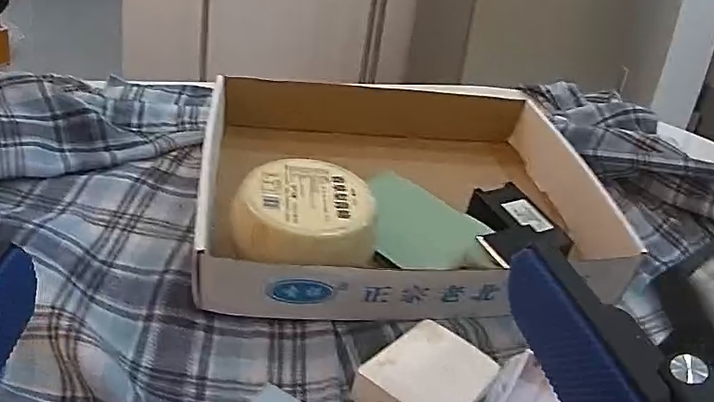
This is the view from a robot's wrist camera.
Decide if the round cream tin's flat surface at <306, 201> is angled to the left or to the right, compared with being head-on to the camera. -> Right.
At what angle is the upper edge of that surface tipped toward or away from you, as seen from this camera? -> 54 degrees away.
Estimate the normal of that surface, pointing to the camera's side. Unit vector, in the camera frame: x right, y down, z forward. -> x=0.18, y=-0.80, z=-0.57
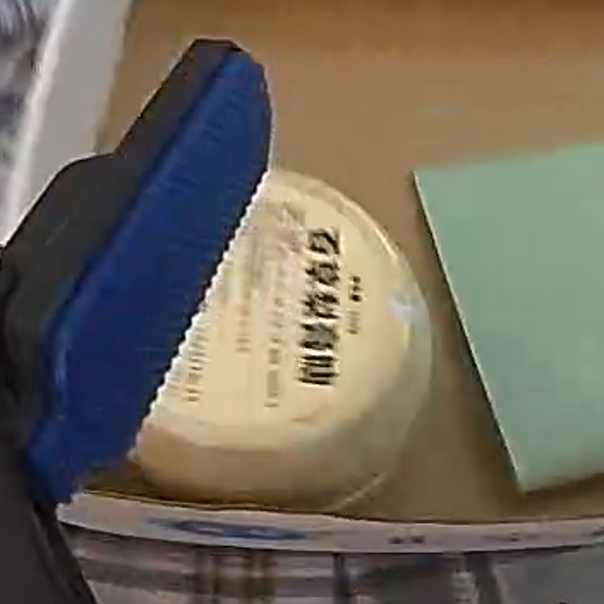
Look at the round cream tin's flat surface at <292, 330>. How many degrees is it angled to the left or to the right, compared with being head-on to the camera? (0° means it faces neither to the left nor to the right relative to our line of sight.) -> 3 degrees left.
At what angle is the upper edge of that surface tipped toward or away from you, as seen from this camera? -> 27 degrees away.
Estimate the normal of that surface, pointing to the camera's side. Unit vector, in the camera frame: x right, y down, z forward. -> x=-0.03, y=-0.48, z=-0.88
